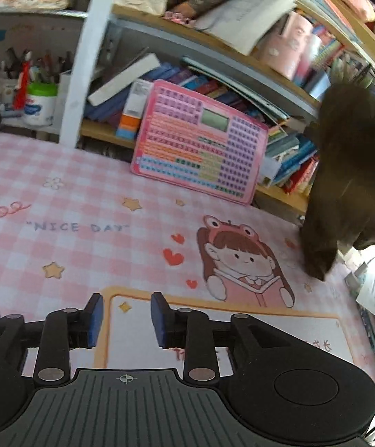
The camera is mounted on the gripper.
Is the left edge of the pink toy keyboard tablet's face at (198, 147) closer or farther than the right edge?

closer

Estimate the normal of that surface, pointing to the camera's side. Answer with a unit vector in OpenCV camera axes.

[0.37, 0.26, -0.89]

